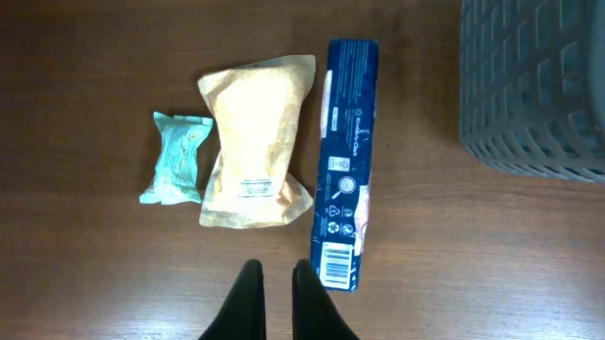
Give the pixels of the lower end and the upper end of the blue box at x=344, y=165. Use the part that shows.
x=333, y=289 and x=356, y=39

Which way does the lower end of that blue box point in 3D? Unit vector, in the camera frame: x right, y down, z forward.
x=-0.10, y=0.99, z=-0.03

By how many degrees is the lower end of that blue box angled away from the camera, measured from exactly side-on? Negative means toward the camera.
-4

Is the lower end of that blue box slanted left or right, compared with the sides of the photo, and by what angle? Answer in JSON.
{"direction": "left", "degrees": 5}

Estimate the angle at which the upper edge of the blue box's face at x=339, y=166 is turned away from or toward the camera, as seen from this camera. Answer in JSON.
{"direction": "away", "degrees": 3}

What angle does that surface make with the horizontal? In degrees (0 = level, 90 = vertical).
2 degrees

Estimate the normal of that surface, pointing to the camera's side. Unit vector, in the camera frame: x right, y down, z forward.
x=-0.08, y=-0.04, z=-1.00

